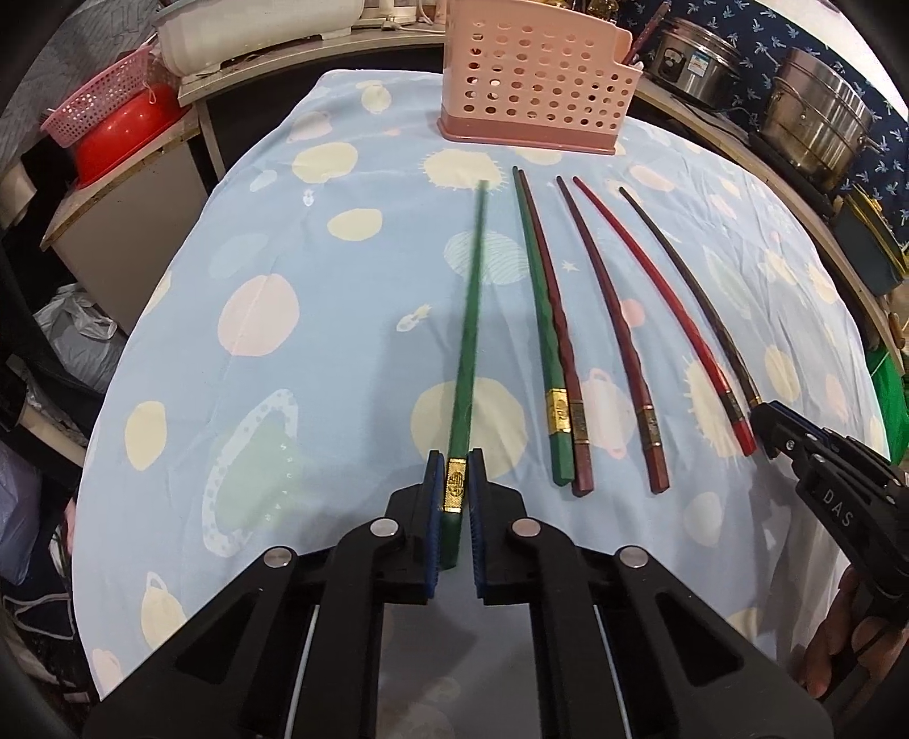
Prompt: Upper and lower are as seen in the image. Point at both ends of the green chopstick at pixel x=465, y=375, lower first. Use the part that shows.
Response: x=445, y=569 and x=483, y=180

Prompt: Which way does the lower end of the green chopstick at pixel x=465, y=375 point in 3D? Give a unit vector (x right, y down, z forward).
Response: (-0.10, 0.85, -0.51)

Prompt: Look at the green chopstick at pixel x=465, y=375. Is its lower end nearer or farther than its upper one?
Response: Nearer.

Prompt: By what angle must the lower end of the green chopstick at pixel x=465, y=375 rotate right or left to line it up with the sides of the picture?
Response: Turn it 5 deg right.

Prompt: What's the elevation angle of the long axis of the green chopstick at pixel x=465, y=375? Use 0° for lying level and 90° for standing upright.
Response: 1 deg.

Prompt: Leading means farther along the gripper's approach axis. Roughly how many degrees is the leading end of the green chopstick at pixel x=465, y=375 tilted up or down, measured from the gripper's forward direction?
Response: 43 deg up.

